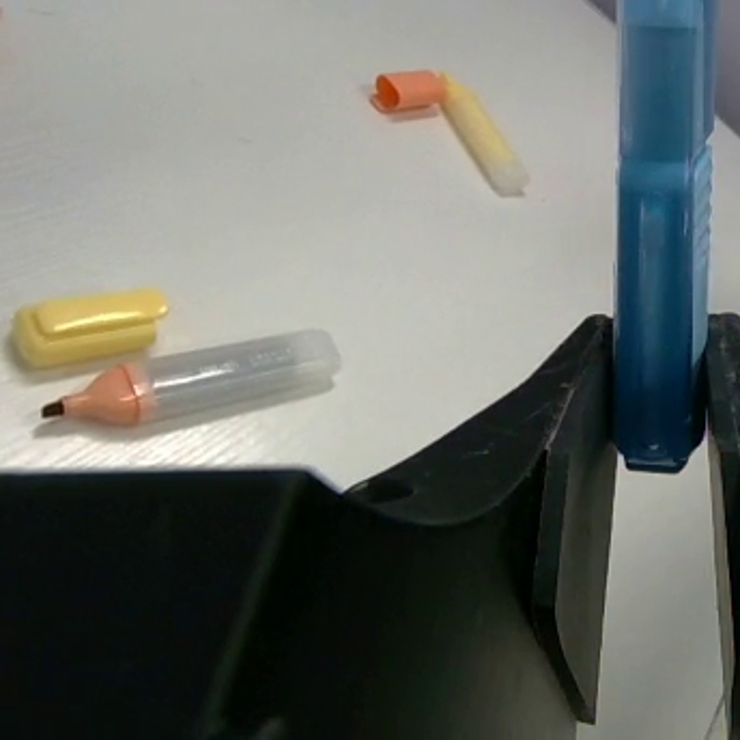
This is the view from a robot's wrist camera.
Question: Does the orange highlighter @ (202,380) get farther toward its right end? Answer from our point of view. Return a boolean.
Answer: true

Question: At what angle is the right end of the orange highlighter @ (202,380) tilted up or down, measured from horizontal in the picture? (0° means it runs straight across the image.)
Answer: 12 degrees up

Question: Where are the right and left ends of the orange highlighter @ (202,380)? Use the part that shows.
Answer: (338,352) and (42,414)

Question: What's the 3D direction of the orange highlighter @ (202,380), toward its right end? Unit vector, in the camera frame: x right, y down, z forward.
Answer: (0.85, -0.19, 0.50)

